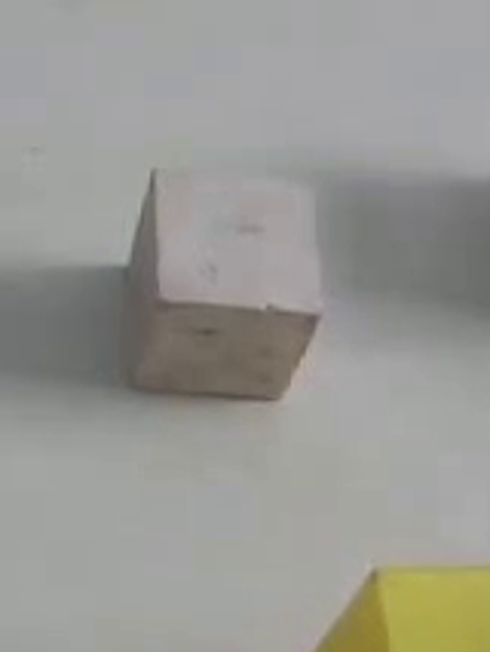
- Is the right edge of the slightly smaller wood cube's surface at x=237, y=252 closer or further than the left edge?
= further
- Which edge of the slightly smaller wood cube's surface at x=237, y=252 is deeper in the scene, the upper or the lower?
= the upper edge
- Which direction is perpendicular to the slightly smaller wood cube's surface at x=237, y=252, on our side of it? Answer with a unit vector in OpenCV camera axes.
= (0.23, -0.56, -0.80)
